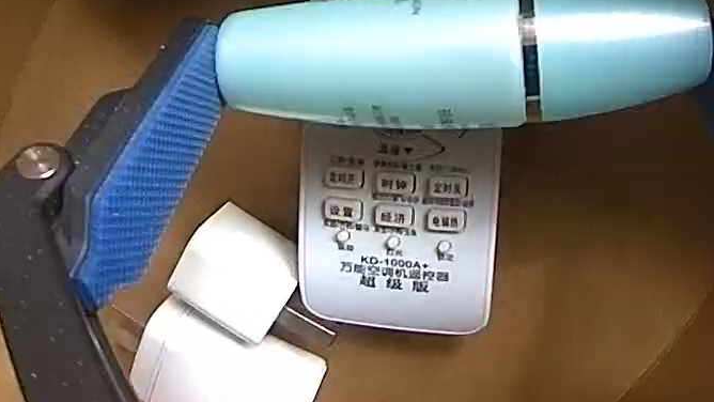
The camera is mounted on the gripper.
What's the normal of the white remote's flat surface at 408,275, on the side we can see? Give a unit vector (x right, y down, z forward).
(-0.20, 0.32, -0.93)

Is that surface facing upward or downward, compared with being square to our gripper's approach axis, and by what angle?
27 degrees up

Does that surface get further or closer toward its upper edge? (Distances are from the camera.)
closer

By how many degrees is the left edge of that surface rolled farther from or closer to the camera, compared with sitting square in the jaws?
3 degrees farther

